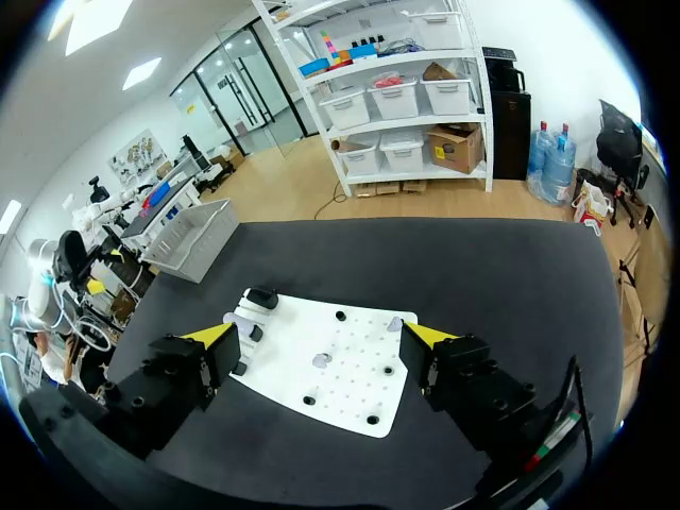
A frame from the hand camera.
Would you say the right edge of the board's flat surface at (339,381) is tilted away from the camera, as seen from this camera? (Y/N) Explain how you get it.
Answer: Normal (right, down, forward): x=-0.32, y=-0.63, z=-0.71
Result: N
